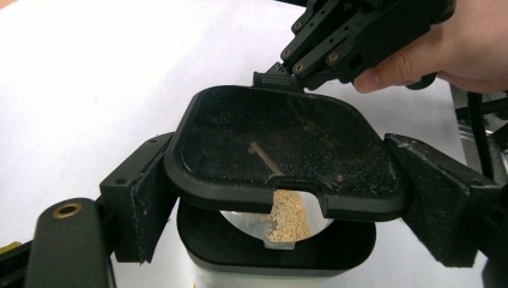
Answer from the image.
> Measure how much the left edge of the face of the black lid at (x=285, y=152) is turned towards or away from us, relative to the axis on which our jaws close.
Towards us by 6°
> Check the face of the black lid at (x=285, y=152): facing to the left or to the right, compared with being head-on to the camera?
To the right
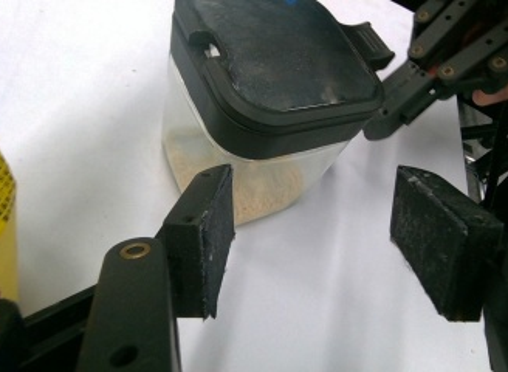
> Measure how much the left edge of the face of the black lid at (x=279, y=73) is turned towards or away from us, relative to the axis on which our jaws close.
Towards us by 18°
